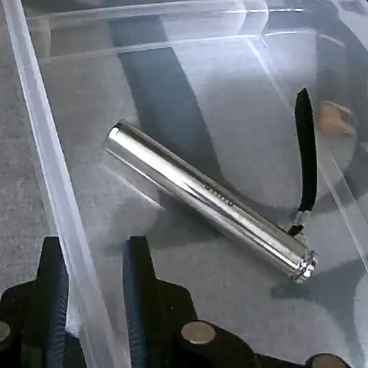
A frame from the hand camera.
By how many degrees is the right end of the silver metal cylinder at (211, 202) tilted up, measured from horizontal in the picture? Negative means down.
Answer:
-35
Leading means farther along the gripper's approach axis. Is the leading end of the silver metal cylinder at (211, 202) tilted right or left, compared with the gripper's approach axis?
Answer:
Left.
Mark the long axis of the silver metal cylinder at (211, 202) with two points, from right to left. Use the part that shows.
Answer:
(312, 273) and (109, 131)
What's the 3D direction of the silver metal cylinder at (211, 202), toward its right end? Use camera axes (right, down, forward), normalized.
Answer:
(0.82, 0.57, -0.02)
